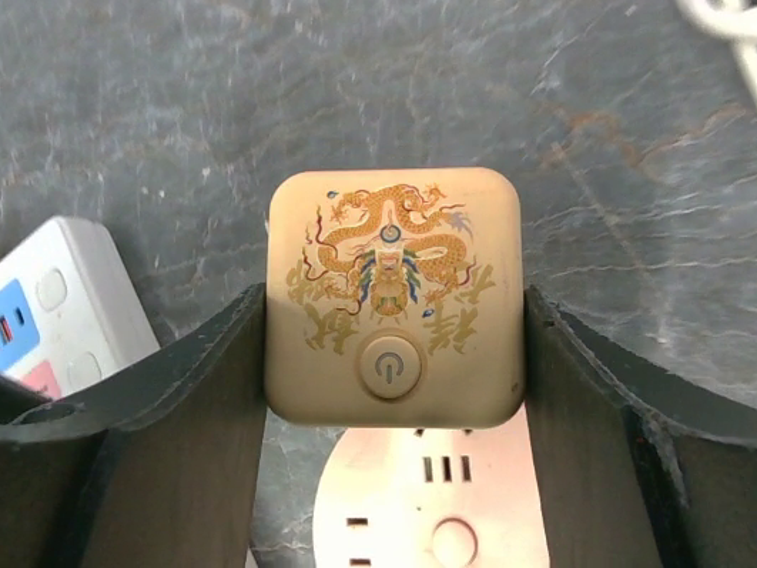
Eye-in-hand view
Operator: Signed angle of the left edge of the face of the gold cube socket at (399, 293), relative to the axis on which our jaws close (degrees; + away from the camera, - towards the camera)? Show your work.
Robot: Normal (right, down, forward): x=-0.13, y=-0.07, z=-0.99
Line between the fingertips: x=1.00, y=0.00, z=-0.04
Result: 5
